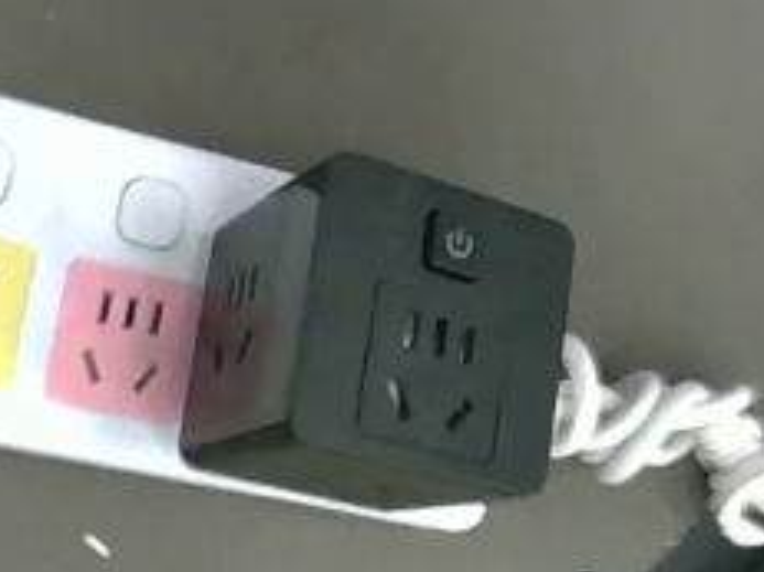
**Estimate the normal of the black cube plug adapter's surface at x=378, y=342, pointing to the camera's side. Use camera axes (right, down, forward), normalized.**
(0.45, -0.08, -0.89)

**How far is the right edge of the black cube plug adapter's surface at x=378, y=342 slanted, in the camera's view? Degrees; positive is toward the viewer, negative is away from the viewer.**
-27

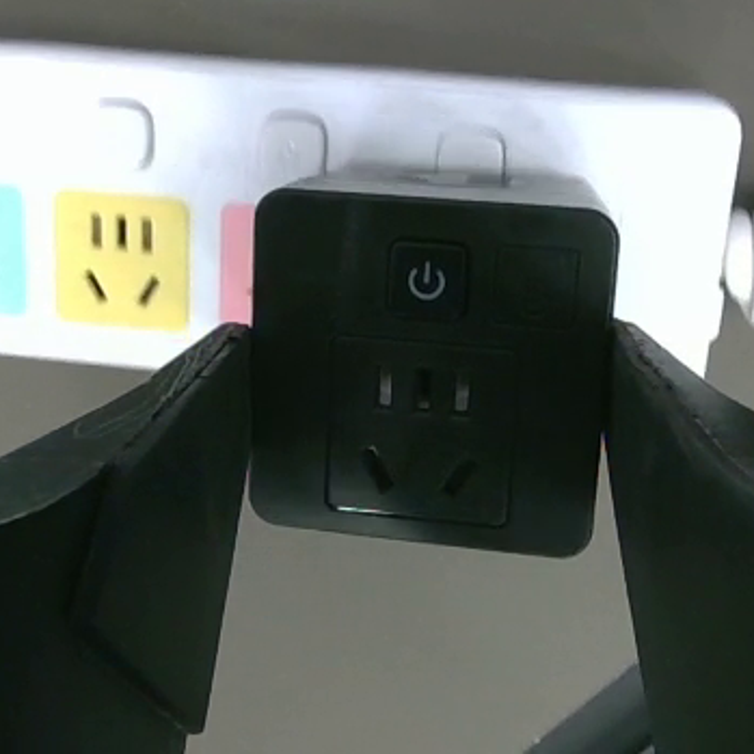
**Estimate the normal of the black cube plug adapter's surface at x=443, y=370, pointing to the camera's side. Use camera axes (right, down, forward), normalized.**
(-0.12, 0.25, -0.96)

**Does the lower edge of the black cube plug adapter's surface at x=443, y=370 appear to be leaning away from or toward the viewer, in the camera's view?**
Away

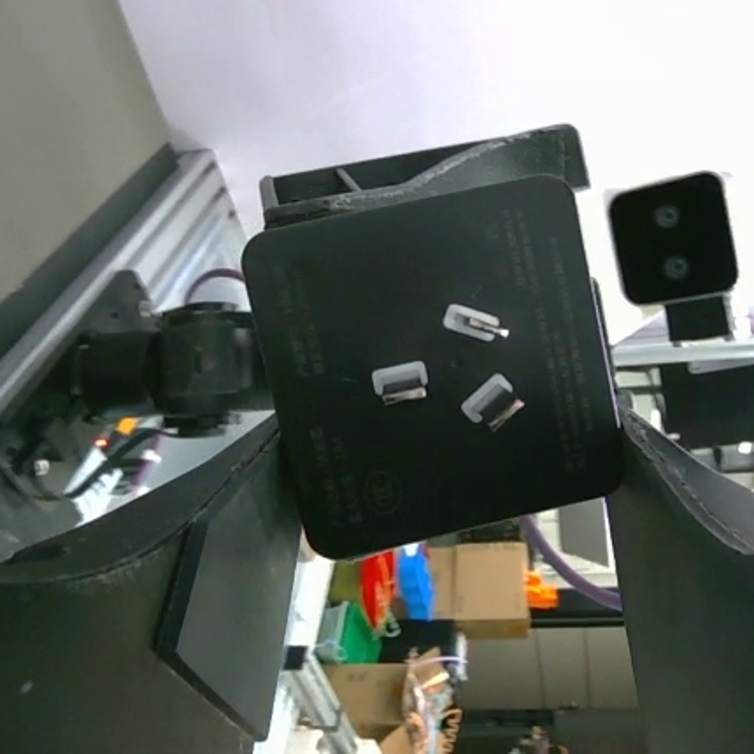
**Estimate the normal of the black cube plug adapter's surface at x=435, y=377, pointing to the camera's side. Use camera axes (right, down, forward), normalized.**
(-0.07, 0.13, -0.99)

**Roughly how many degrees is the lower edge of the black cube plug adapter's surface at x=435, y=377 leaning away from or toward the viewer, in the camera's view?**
8 deg away

